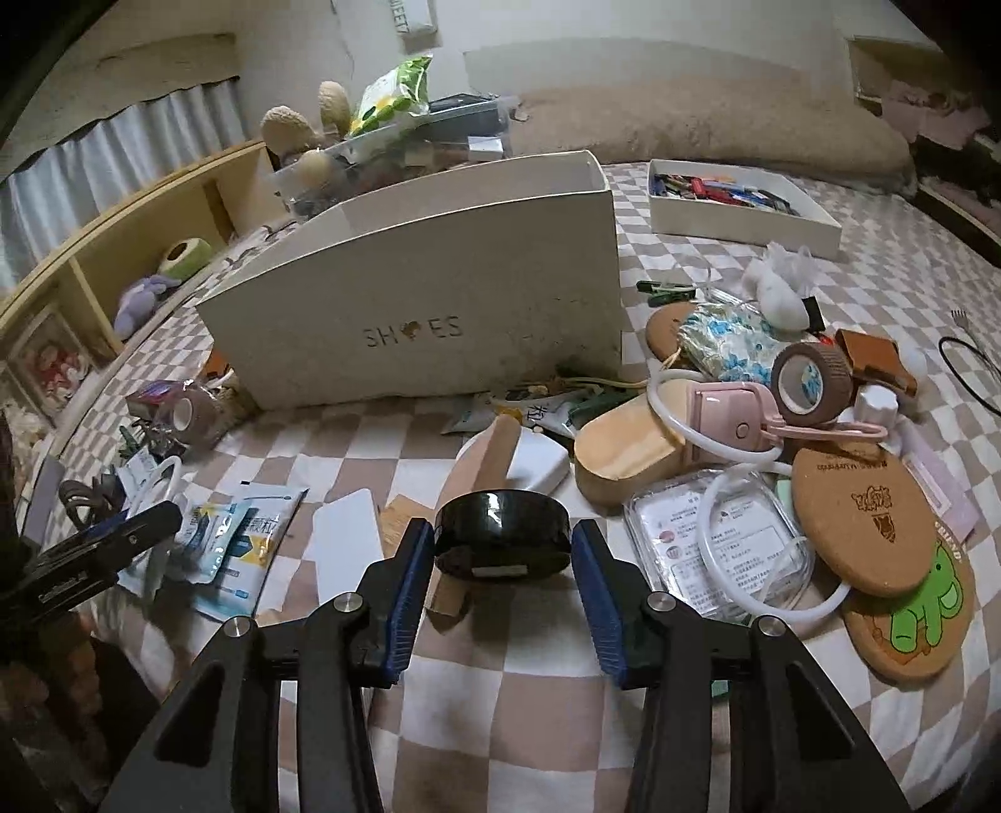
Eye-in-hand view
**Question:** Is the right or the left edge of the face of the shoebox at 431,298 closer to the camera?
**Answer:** right

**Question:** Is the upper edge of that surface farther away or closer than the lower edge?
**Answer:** closer

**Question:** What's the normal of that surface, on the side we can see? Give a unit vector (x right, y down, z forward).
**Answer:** [-0.15, 0.67, -0.72]

